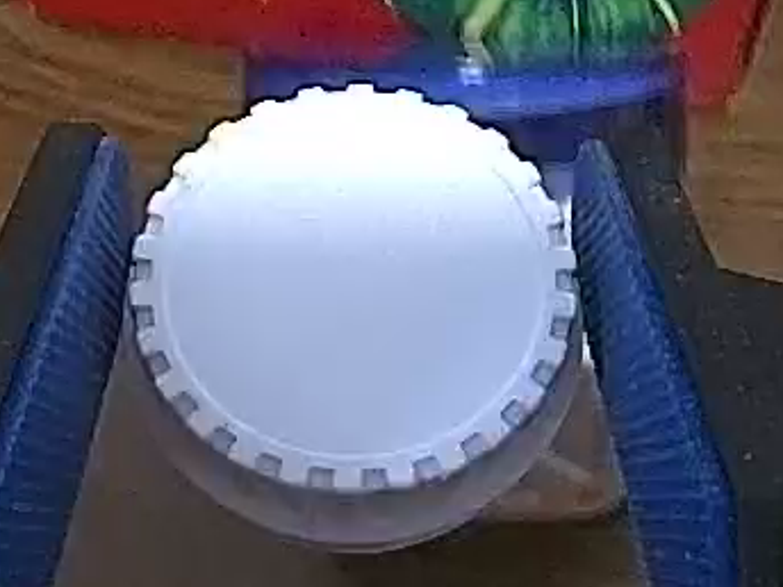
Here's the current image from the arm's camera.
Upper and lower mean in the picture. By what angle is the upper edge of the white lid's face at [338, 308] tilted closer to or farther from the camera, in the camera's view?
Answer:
16 degrees farther
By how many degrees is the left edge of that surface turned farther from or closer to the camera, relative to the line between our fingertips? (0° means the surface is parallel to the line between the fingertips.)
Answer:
0 degrees
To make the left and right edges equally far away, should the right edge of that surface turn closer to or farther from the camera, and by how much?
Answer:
0 degrees
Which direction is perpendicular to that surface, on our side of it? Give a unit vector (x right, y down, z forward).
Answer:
[0.03, -0.29, -0.96]
